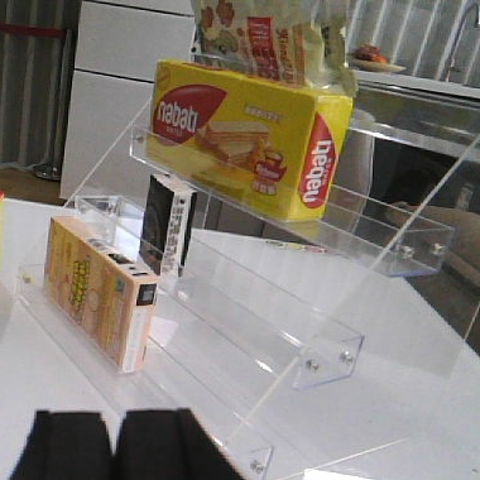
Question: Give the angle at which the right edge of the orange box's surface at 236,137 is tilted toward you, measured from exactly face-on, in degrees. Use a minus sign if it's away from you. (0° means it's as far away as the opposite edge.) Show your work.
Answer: Normal (right, down, forward): [-0.74, 0.07, -0.67]
Result: 48

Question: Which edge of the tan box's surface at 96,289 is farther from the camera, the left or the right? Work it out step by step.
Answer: Normal (right, down, forward): [-0.73, 0.02, -0.68]
Result: Left

